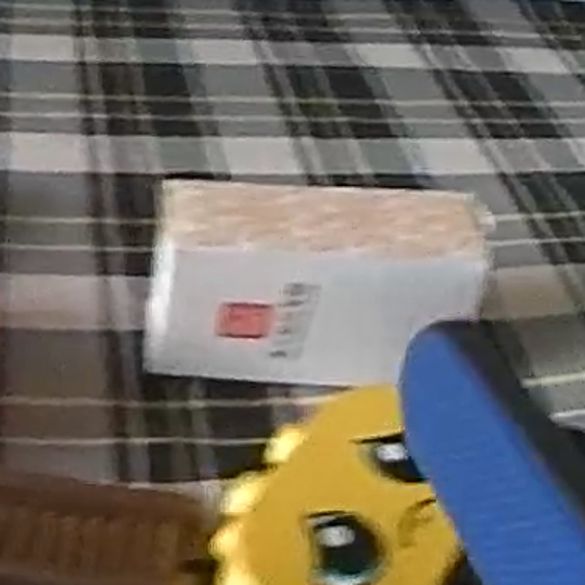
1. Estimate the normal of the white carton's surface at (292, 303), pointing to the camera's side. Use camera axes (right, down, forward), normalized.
x=0.11, y=0.62, z=-0.78
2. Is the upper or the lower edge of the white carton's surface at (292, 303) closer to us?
Upper
